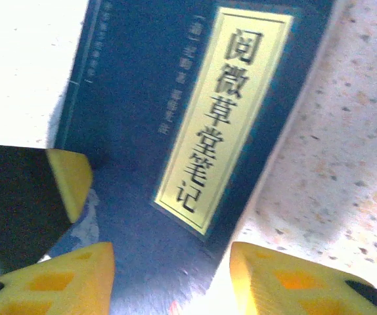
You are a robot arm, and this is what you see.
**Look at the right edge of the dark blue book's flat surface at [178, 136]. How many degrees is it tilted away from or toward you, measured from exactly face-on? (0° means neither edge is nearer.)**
29° toward me.

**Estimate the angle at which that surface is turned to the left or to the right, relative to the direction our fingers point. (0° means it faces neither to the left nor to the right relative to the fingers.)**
32° to the left.

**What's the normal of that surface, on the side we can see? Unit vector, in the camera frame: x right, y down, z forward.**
x=-0.45, y=0.07, z=-0.89

